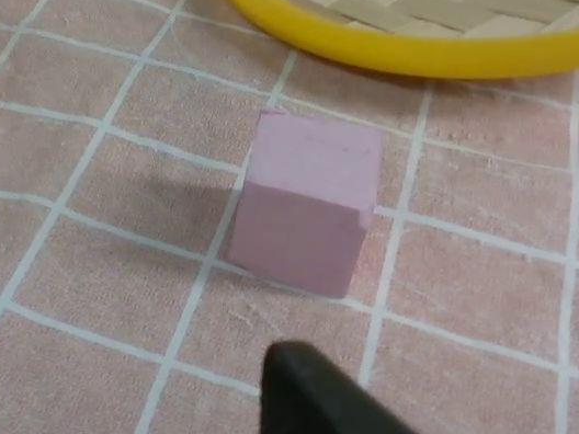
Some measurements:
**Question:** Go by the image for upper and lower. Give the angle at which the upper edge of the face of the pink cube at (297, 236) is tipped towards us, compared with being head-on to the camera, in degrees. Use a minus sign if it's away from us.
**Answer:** 42

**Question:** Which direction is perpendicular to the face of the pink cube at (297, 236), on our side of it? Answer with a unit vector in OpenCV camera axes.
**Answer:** [-0.18, 0.64, -0.74]

